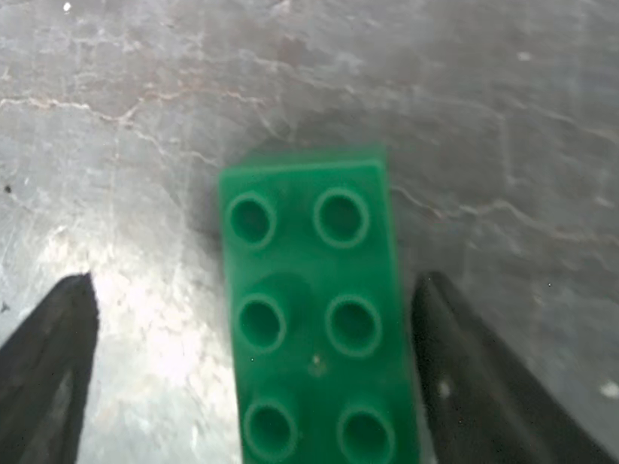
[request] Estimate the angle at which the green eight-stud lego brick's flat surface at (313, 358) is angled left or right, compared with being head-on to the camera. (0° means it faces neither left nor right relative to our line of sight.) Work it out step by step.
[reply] Normal (right, down, forward): (-0.09, 0.29, -0.95)
Result: left by 6°
